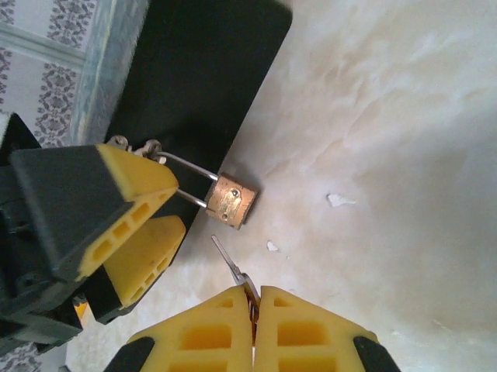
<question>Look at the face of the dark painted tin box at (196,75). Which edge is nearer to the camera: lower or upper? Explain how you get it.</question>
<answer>Normal (right, down, forward): x=0.46, y=0.60, z=-0.66
Result: the upper edge</answer>
